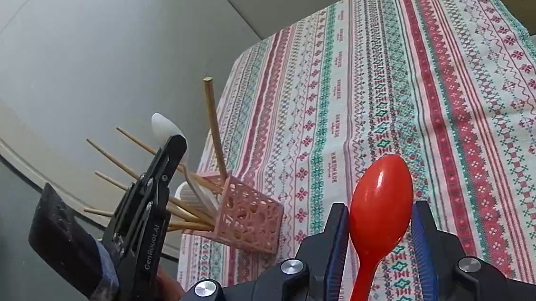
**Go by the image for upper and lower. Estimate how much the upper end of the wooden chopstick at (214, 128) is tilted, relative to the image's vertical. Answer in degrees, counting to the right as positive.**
-10

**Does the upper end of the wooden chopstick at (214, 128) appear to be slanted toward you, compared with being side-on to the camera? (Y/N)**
Y

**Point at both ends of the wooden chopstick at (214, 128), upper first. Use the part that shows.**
(207, 76) and (225, 180)

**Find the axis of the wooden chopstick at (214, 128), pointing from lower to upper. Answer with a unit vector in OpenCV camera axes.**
(-0.07, -0.79, -0.60)

